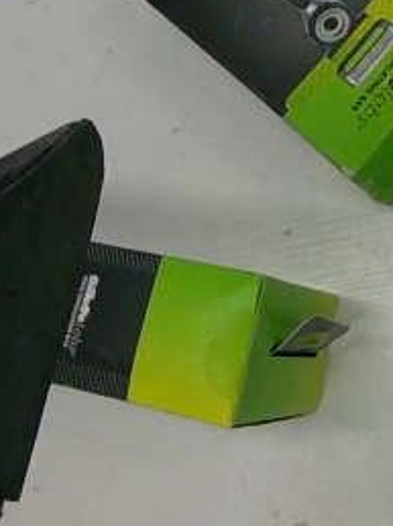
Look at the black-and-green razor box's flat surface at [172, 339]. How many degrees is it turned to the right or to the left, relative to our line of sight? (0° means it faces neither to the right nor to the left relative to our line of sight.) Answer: Left by 26°
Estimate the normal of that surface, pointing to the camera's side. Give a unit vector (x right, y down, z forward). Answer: [-0.42, -0.14, -0.90]
